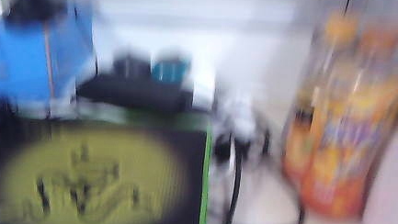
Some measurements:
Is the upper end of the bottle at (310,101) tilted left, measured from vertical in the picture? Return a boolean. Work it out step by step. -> Ends: upper (336,13); lower (285,184)
Result: False
